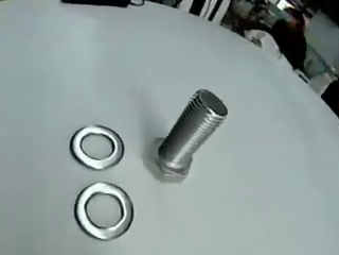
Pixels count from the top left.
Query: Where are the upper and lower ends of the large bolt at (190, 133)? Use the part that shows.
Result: (214, 94) and (164, 173)
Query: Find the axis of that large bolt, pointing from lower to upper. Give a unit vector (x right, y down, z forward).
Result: x=0.36, y=-0.66, z=-0.66
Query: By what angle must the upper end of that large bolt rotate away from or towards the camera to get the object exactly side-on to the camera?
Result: turn it 42° away from the camera
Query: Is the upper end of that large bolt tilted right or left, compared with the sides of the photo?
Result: right
